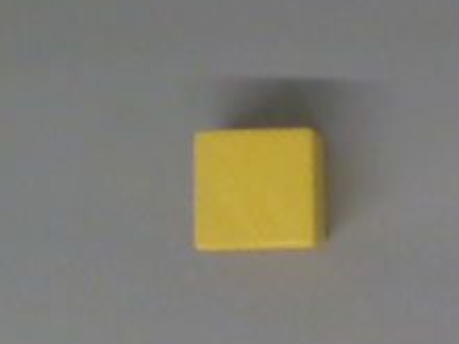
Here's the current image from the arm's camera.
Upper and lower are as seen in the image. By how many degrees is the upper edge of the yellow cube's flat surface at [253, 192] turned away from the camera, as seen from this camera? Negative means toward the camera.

0

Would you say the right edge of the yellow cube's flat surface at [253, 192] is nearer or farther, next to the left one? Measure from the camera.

nearer

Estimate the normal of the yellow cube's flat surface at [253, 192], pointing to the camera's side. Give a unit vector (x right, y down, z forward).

x=-0.16, y=-0.02, z=-0.99

